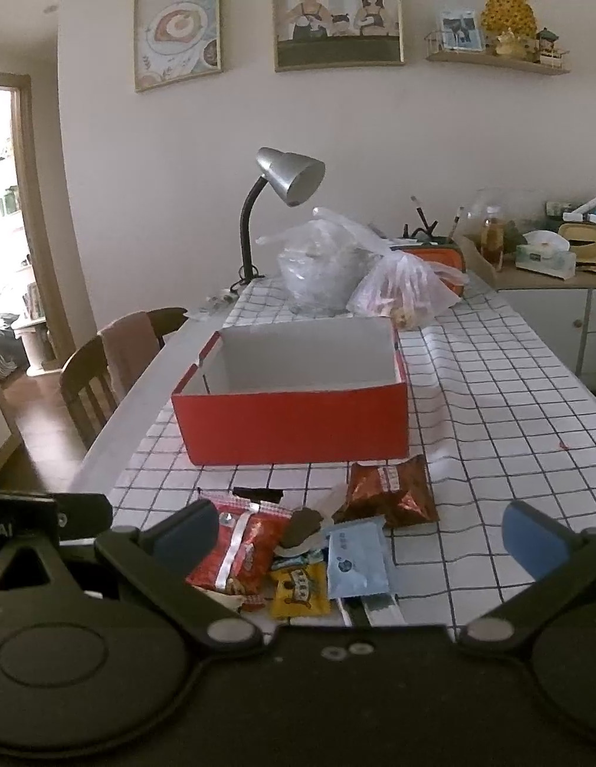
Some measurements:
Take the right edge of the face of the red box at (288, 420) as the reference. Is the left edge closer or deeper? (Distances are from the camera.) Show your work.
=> Normal (right, down, forward): [-0.12, 0.55, -0.83]
Result: deeper
